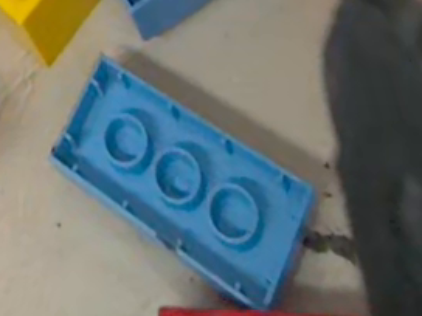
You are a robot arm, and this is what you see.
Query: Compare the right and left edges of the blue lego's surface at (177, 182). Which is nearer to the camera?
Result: the right edge
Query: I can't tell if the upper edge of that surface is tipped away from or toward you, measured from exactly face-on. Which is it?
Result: away from me
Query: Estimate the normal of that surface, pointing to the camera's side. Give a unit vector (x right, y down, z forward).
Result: x=-0.18, y=-0.30, z=-0.94
